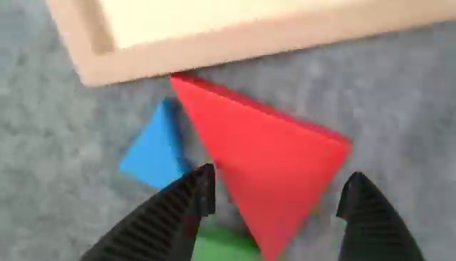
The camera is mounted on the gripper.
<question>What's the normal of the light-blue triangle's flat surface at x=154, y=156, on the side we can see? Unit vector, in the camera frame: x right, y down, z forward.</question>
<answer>(-0.04, 0.45, -0.89)</answer>
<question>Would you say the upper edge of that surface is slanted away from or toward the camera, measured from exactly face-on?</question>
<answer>toward the camera</answer>
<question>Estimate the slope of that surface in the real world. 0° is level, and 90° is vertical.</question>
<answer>1°</answer>
